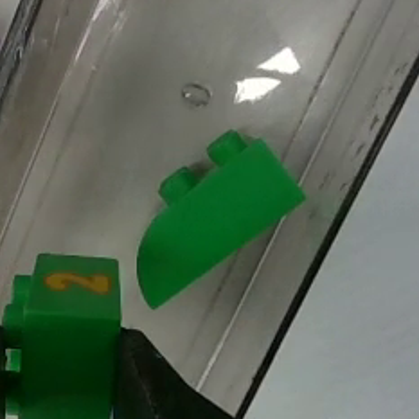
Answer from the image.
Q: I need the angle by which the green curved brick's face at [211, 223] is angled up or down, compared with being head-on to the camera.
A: 7 degrees down.
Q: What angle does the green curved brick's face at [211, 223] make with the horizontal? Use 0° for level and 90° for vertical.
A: 1 degree.
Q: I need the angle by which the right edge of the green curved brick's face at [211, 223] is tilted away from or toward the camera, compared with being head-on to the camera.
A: 2 degrees away from the camera.
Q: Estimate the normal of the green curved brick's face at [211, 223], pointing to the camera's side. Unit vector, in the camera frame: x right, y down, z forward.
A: [0.03, 0.11, -0.99]
